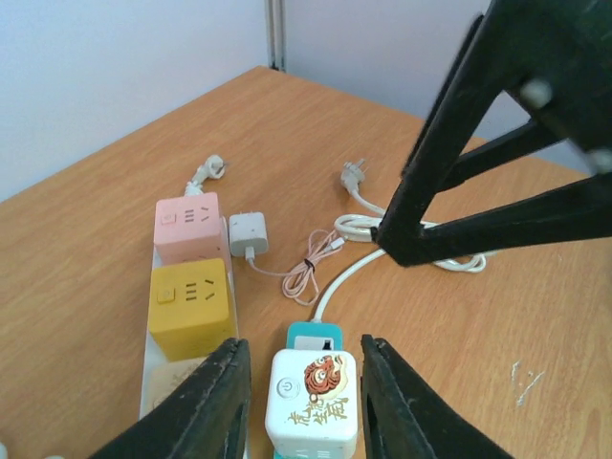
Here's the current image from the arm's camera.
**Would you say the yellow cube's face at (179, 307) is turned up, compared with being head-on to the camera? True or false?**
True.

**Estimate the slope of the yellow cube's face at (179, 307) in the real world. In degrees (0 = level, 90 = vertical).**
2 degrees.

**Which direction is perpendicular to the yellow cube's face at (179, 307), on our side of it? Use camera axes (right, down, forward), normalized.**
(0.04, -0.67, -0.74)

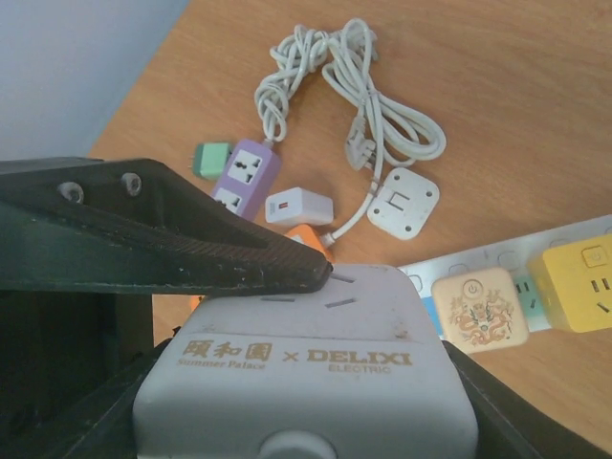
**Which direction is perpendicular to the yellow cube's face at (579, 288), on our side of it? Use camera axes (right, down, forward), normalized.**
(-0.35, -0.18, -0.92)

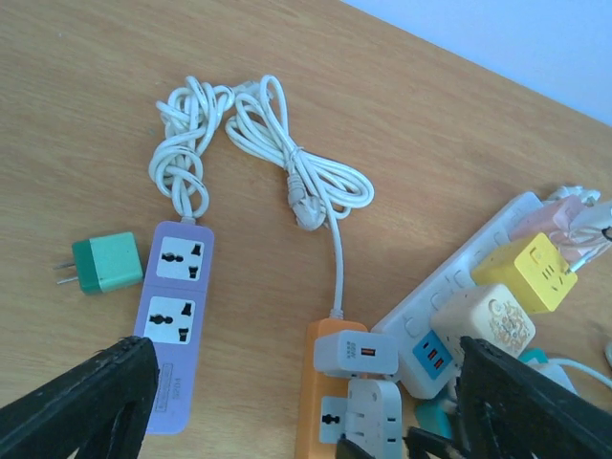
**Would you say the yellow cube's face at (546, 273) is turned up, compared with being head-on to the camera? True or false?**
True.

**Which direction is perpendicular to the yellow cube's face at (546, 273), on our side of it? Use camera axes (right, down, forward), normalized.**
(0.31, -0.30, -0.90)

